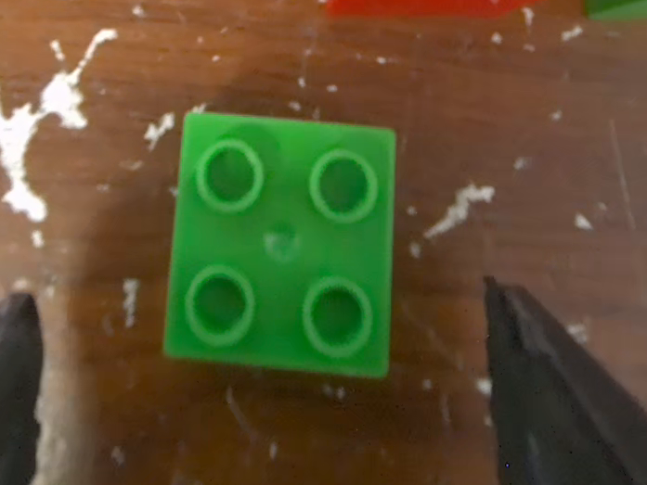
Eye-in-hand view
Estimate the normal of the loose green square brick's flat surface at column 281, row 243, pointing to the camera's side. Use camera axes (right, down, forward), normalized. [0.06, 0.16, -0.98]
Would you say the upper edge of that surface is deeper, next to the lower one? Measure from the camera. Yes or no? no
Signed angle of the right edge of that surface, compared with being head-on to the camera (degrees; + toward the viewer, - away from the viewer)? 0
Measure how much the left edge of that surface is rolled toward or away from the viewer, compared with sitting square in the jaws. away from the viewer by 3°
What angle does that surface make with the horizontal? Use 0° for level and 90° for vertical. 1°
